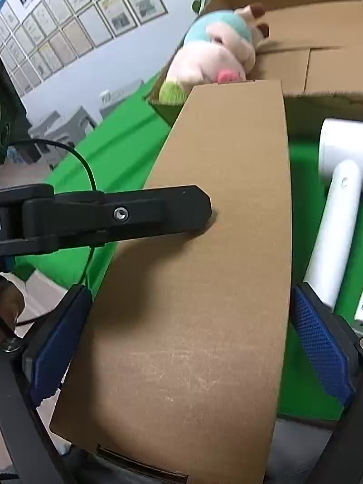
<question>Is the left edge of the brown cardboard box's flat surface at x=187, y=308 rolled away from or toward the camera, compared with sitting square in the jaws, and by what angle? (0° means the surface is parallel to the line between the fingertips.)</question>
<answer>10° away</answer>
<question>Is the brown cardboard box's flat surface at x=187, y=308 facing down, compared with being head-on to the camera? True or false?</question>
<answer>False</answer>
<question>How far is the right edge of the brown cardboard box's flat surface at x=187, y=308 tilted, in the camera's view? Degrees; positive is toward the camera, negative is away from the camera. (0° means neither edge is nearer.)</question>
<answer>10</answer>
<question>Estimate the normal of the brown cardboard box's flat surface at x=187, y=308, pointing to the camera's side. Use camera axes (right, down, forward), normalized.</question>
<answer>x=-0.18, y=-0.55, z=-0.81</answer>
